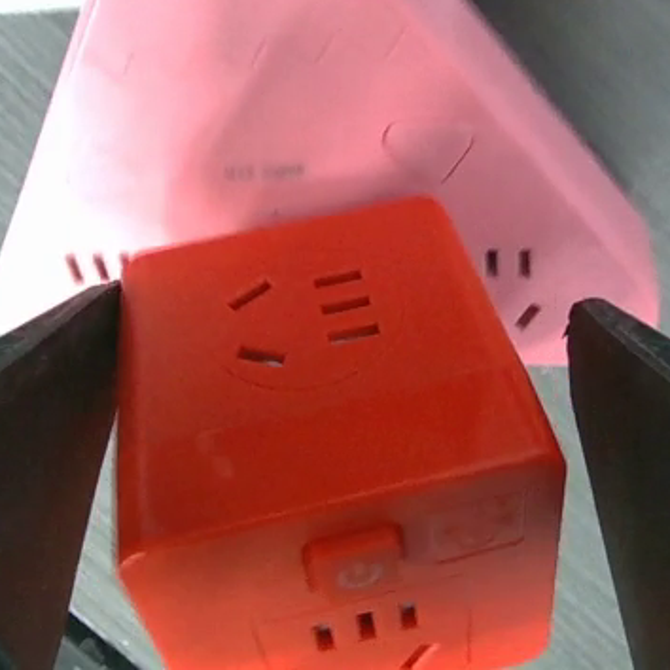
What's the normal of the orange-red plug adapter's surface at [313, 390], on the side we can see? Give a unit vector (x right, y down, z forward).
x=-0.11, y=-0.65, z=-0.75
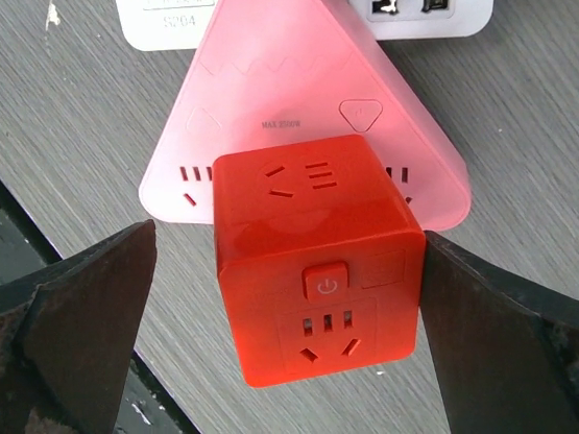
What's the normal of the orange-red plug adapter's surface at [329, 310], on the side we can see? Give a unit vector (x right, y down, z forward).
x=0.14, y=0.49, z=-0.86
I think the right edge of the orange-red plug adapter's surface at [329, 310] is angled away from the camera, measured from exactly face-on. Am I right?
yes
